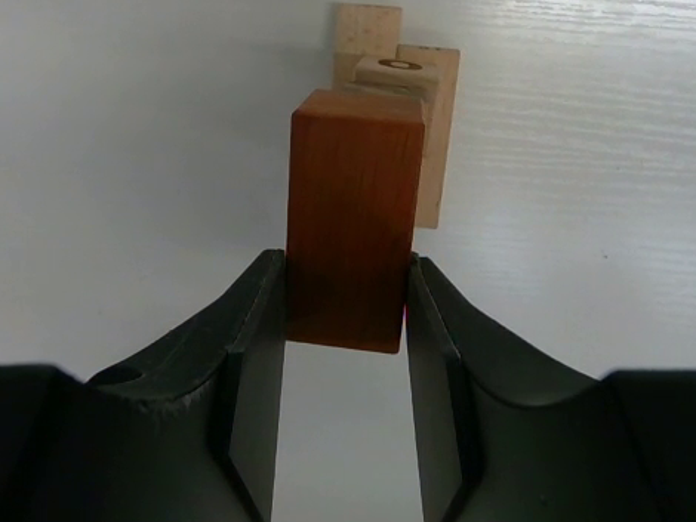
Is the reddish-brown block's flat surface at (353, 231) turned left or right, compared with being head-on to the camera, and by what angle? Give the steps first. Normal (right, down, forward): [-0.10, 0.44, -0.89]
Result: Left by 6°
